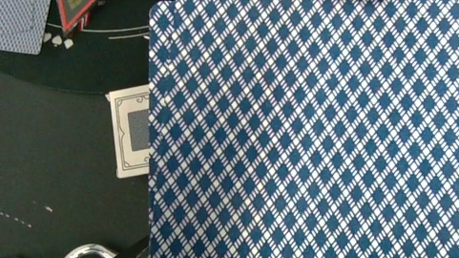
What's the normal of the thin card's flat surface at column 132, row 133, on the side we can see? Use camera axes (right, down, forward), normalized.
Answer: x=-0.31, y=-0.07, z=-0.95
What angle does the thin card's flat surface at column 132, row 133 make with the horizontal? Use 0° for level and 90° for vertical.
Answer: 1 degree.
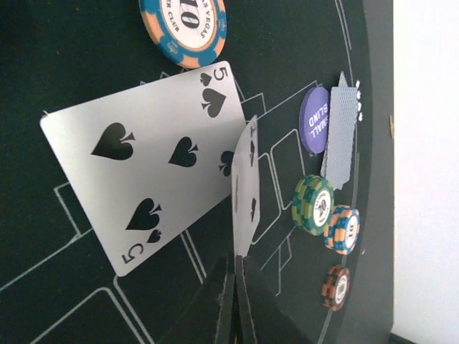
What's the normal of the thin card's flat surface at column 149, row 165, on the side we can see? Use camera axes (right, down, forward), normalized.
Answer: x=0.74, y=0.10, z=-0.67
